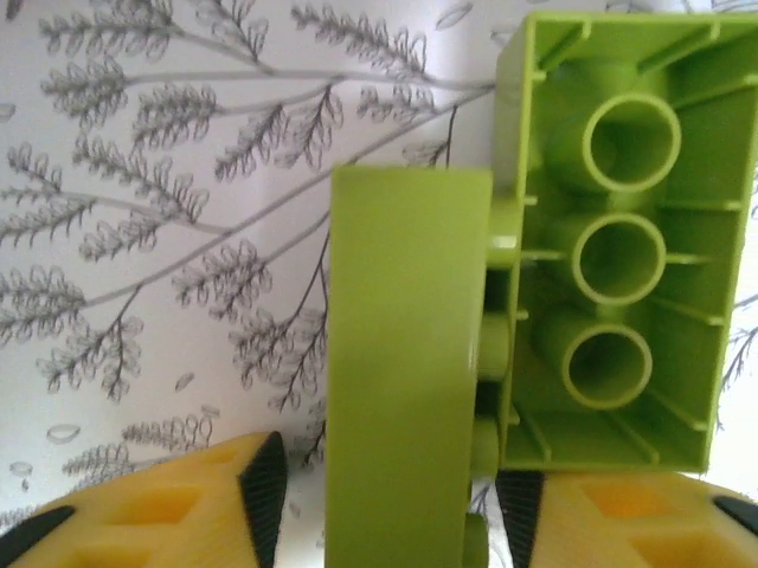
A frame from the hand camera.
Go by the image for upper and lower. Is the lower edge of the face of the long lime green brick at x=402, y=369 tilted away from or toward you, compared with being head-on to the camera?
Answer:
away
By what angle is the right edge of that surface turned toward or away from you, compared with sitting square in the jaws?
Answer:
2 degrees toward
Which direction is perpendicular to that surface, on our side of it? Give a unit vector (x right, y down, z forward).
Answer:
(-0.06, 0.17, -0.98)
